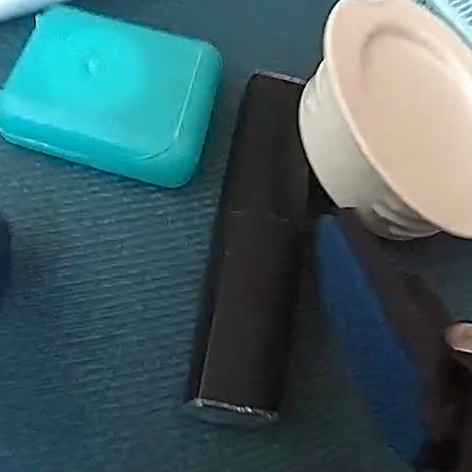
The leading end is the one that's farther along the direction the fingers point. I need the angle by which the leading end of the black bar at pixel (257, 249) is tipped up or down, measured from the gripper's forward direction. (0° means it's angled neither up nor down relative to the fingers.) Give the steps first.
Ends: upper (277, 74); lower (231, 423)
Axis, lower to upper (right, down, forward): [0.13, -0.88, 0.46]
Fingers: [-0.13, -0.52, 0.85]
Result: 32° up
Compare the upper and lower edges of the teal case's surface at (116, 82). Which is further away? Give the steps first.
Normal (right, down, forward): [0.17, -0.40, -0.90]
Result: Upper
